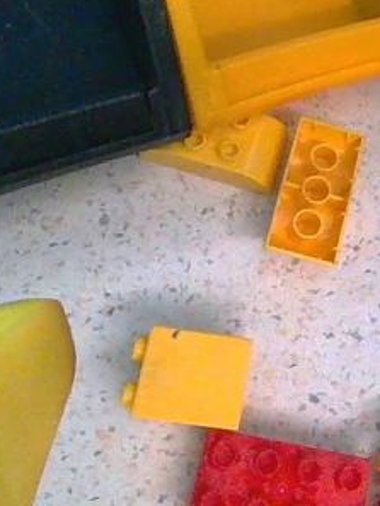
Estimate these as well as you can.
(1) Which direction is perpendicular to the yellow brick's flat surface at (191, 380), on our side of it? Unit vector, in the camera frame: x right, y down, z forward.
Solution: (0.00, -0.21, -0.98)
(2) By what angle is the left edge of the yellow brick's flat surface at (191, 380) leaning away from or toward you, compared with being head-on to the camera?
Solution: 0°
